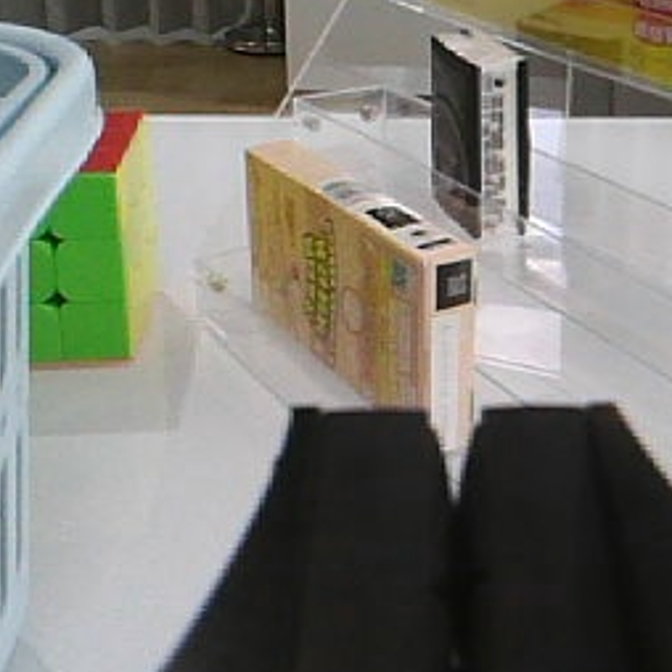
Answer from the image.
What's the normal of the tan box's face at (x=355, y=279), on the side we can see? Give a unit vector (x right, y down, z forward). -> [-0.88, 0.25, -0.42]
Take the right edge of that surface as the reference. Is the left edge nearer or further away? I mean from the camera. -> further away
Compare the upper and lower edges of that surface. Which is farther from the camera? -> lower
